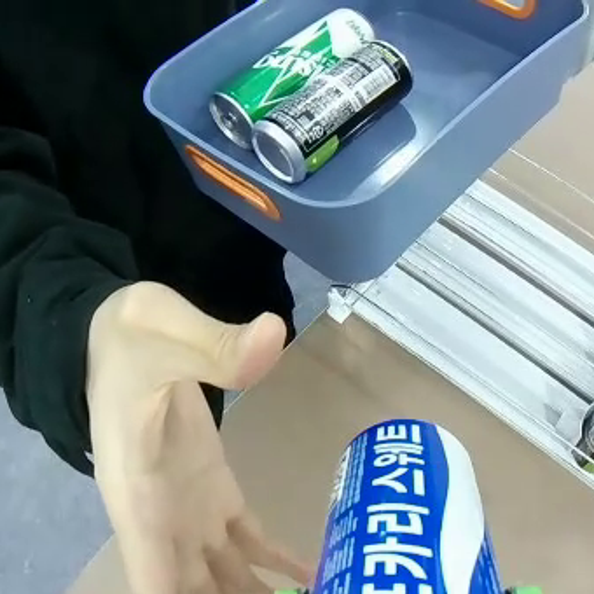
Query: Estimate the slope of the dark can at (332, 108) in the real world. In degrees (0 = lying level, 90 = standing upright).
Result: 2 degrees
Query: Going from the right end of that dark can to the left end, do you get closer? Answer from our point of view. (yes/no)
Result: yes
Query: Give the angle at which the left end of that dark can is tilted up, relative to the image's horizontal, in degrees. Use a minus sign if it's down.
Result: -40
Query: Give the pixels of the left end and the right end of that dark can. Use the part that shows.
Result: (265, 166) and (401, 53)
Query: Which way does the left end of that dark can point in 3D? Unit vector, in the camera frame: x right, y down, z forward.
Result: [-0.68, 0.71, -0.20]
